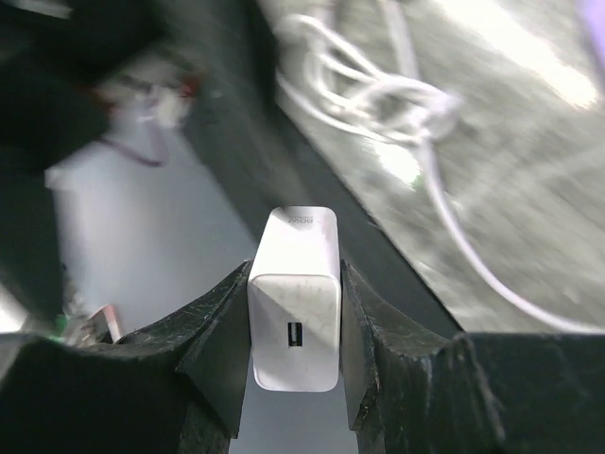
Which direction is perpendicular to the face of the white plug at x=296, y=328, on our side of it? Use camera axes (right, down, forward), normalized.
(-0.04, 0.36, -0.93)

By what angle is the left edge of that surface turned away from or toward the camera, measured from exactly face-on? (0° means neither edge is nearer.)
4° away from the camera

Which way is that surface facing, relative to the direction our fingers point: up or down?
up

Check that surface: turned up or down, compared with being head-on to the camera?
down

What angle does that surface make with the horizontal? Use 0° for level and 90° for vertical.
38°

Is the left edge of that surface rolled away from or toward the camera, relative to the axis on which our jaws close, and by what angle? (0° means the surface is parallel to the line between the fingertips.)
1° away from the camera

